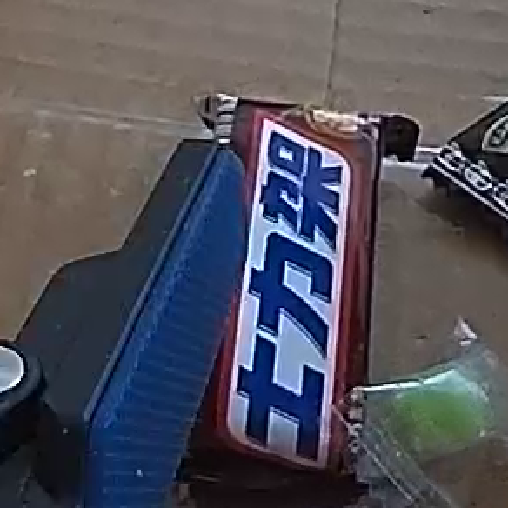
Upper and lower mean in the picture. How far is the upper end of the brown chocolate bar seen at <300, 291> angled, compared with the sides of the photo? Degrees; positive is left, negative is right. -6
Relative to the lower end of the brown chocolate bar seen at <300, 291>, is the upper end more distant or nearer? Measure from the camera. more distant
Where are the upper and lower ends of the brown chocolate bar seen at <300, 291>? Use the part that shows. <321, 107> and <282, 474>
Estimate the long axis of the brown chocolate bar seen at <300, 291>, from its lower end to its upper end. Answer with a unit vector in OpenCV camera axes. x=0.13, y=-0.92, z=0.37
